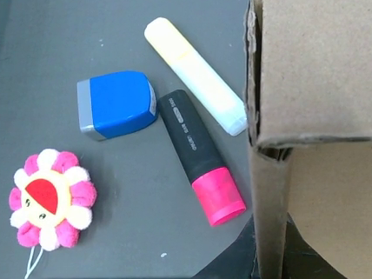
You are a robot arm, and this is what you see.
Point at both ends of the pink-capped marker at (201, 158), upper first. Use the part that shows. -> (171, 93) and (229, 220)
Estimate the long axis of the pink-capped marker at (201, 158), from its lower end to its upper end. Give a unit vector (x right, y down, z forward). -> (-0.34, -0.80, 0.49)
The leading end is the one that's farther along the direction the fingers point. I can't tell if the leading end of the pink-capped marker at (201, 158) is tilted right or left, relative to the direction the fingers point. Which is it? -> left
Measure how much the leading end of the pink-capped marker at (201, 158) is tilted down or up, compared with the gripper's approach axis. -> up by 21 degrees
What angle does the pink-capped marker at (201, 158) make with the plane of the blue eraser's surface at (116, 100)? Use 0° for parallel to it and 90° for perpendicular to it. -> 5 degrees
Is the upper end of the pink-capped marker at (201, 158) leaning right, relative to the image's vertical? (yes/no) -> no
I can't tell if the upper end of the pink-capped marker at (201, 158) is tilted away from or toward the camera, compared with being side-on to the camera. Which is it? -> away
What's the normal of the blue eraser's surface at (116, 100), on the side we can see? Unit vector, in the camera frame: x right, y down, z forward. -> (-0.22, -0.36, -0.91)
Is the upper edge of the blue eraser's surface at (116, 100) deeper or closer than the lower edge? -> deeper
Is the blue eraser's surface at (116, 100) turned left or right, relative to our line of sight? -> left
